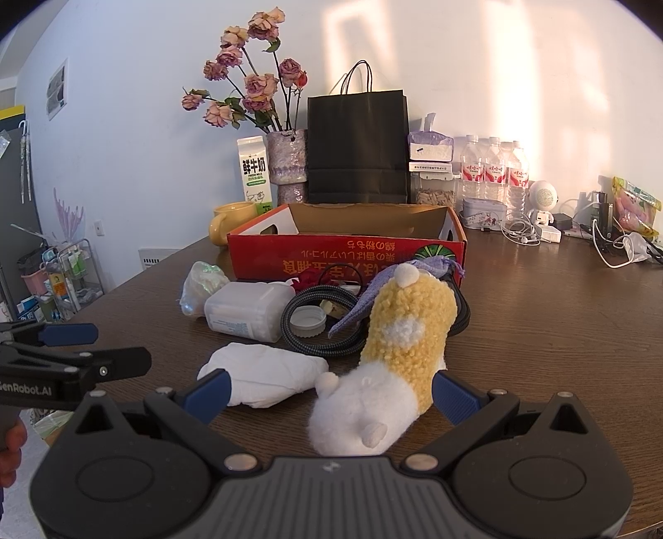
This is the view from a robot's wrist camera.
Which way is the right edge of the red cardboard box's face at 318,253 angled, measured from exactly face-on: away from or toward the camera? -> toward
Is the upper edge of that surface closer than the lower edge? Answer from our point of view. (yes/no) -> yes
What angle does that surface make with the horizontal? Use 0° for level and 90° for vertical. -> 88 degrees
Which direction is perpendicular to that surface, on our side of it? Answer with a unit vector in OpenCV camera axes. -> (-0.26, 0.44, -0.86)
